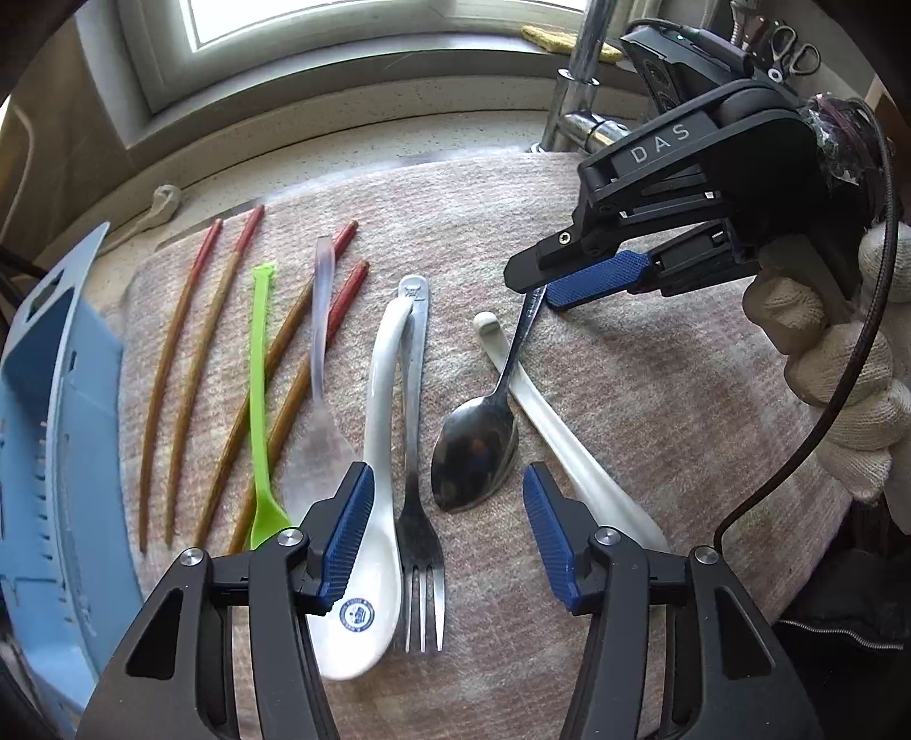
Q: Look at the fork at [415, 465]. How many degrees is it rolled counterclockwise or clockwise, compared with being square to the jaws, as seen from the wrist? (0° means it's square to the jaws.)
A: 4 deg counterclockwise.
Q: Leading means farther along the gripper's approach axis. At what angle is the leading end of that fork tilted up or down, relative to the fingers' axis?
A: 52 deg up.
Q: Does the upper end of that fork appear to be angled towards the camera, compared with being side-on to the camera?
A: Nope.
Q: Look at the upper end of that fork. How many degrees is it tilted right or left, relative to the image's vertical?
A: 2 deg left.
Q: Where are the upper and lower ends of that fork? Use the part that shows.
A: [412, 275] and [426, 652]
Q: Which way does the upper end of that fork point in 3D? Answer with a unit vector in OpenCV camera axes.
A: x=-0.06, y=-0.91, z=0.40
